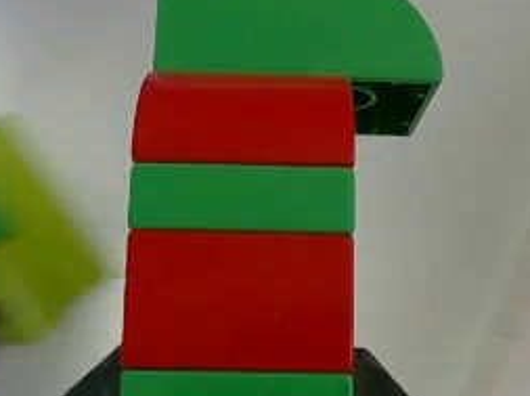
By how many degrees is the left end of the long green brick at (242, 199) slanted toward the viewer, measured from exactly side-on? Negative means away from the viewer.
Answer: 3
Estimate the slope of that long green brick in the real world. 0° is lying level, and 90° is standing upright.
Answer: 24 degrees
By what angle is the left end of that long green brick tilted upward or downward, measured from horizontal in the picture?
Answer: 2 degrees up
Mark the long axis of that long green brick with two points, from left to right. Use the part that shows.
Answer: (129, 194) and (354, 203)
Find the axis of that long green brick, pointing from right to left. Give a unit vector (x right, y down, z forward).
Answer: x=-1.00, y=-0.04, z=-0.09
